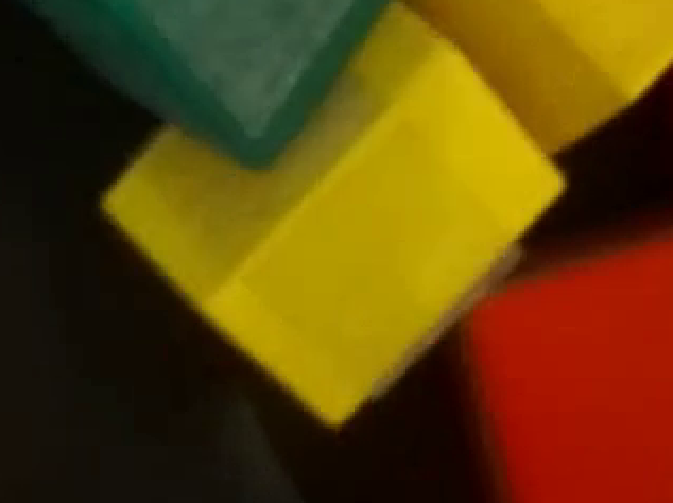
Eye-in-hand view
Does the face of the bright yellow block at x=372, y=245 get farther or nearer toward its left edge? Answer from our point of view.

Nearer.

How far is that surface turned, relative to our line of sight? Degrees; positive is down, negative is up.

15

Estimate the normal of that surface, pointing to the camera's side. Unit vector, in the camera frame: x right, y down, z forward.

(0.22, 0.26, -0.94)

